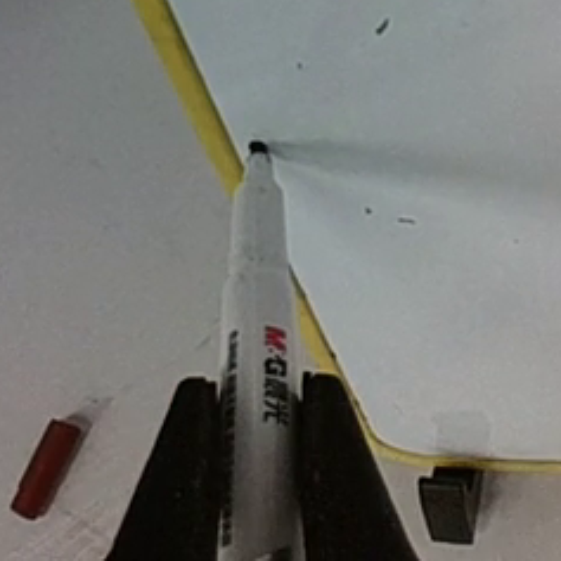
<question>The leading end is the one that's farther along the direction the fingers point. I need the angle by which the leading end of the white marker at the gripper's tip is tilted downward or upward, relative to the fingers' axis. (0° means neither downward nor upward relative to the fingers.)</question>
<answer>4 degrees downward</answer>
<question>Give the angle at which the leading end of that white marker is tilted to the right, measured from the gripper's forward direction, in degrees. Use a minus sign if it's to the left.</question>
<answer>0</answer>
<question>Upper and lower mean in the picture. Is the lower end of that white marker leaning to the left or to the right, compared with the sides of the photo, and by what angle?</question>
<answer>0 degrees</answer>
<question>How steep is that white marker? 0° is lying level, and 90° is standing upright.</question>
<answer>27 degrees</answer>
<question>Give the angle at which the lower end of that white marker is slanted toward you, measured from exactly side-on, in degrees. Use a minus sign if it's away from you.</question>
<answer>46</answer>
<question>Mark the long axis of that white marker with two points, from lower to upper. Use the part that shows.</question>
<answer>(258, 560) and (260, 145)</answer>
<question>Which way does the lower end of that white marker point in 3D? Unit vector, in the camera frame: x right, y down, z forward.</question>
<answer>x=0.02, y=0.68, z=-0.74</answer>
